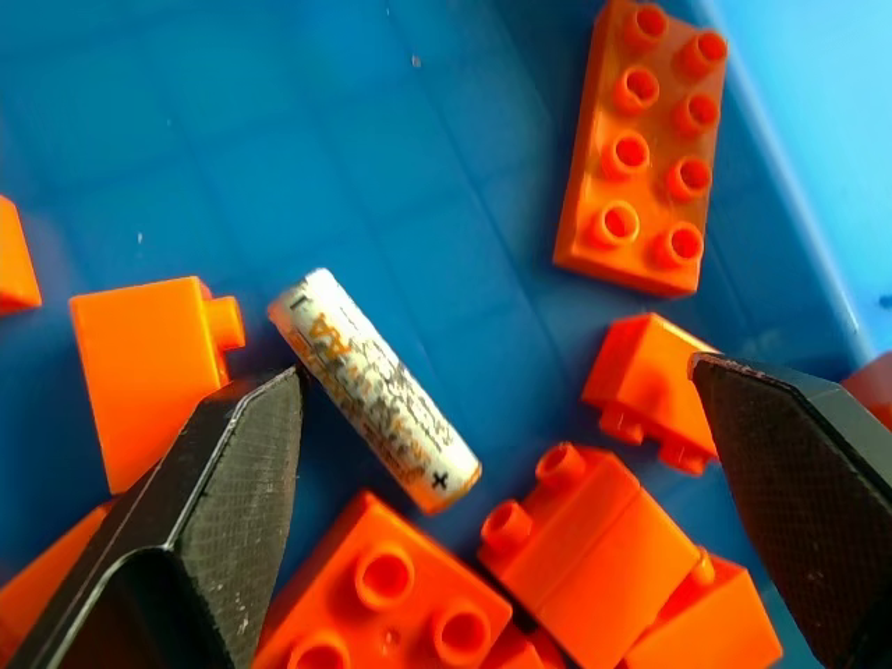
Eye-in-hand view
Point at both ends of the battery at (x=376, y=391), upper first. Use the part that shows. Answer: (x=294, y=284) and (x=459, y=499)
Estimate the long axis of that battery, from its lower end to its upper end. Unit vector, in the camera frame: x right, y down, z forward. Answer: x=-0.60, y=-0.80, z=-0.05
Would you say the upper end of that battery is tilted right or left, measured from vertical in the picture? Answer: Left.
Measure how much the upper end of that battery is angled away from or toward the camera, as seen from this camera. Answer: 3° toward.
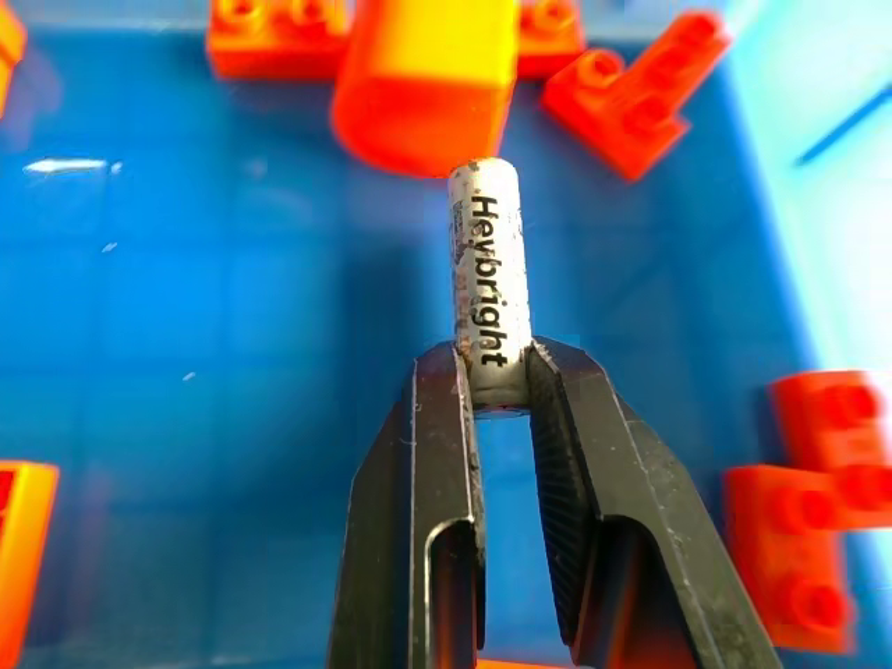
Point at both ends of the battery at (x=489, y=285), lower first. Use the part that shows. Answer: (x=495, y=408) and (x=483, y=158)
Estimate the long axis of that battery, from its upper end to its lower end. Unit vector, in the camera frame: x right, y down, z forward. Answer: x=0.02, y=0.94, z=-0.35
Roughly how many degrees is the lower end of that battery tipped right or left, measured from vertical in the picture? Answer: 3° right.
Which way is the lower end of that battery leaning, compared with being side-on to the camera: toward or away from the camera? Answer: Toward.
